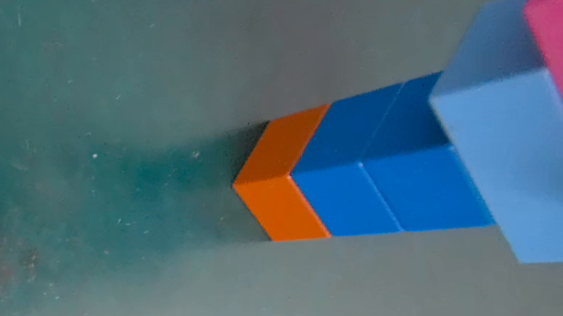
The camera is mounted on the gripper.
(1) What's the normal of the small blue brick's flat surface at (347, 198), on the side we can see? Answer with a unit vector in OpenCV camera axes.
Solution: x=-0.43, y=0.63, z=-0.65
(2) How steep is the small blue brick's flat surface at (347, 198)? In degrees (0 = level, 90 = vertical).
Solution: 84°
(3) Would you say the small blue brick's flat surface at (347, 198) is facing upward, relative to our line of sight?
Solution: no
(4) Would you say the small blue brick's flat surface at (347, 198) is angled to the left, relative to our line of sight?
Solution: yes
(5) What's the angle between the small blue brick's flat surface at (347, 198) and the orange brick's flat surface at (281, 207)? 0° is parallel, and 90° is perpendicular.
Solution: 2°
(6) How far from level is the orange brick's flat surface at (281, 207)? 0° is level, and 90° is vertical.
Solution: 86°
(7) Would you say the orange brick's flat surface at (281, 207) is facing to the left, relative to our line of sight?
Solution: yes
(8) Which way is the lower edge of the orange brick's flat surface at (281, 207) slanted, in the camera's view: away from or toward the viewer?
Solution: away
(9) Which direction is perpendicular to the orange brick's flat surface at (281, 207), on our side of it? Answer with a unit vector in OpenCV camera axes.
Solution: x=-0.40, y=0.65, z=-0.65
